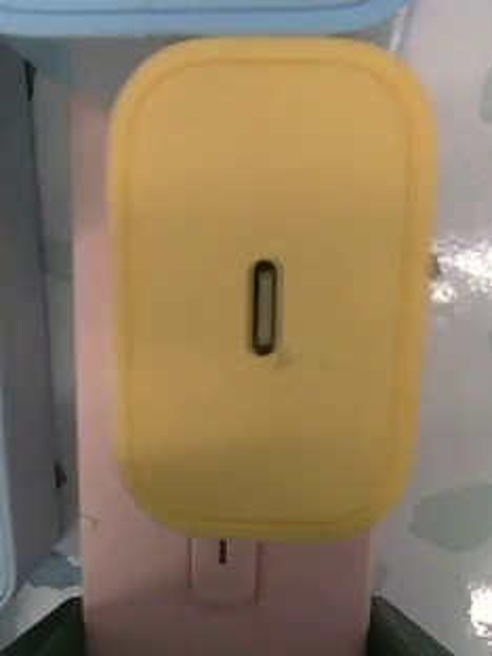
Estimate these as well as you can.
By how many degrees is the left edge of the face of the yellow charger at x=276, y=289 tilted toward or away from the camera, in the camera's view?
away by 1 degree
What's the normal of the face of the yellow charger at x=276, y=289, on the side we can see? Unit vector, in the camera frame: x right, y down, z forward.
[-0.05, 0.02, -1.00]
